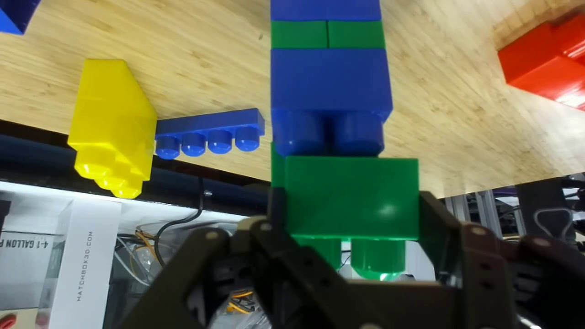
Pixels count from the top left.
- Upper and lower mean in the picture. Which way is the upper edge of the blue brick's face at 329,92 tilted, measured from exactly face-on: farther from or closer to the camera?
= farther
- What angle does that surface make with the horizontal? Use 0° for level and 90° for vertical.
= 86 degrees
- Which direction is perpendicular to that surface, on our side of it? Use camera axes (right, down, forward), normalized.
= [-0.06, -0.28, -0.96]
